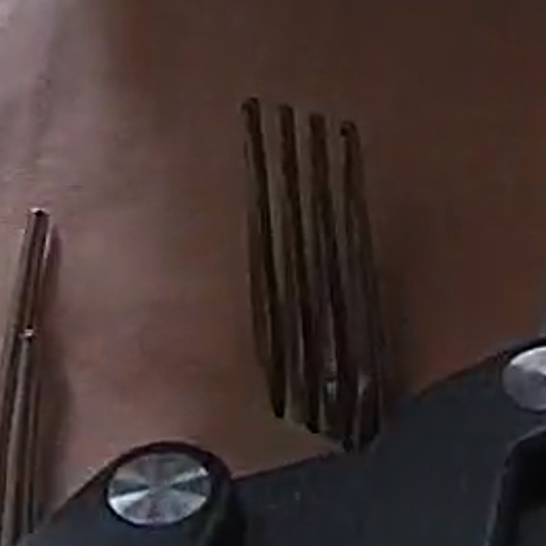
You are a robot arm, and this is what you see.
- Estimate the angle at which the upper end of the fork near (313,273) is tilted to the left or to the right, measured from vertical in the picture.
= 8° to the left
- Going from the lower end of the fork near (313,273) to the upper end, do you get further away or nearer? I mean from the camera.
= nearer
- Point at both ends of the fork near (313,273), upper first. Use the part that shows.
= (292,95) and (340,449)
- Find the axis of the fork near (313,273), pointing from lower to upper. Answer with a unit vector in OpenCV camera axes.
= (-0.10, -0.98, -0.14)
